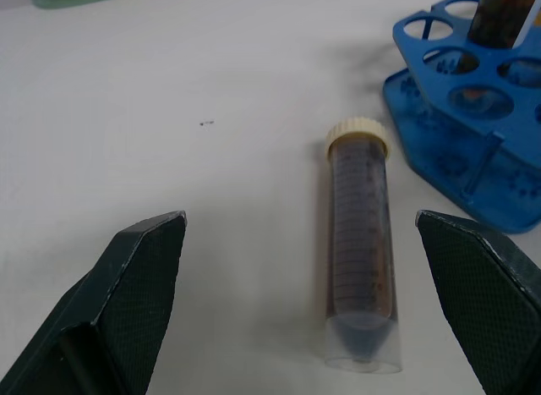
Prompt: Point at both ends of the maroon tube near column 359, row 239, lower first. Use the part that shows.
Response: column 363, row 372 and column 354, row 117

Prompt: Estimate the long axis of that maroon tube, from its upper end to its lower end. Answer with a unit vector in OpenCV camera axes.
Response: x=-0.11, y=0.83, z=-0.55

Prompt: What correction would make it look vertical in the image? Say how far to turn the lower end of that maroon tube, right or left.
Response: Turn it left by 2°

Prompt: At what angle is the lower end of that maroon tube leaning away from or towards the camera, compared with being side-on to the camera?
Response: Towards by 31°

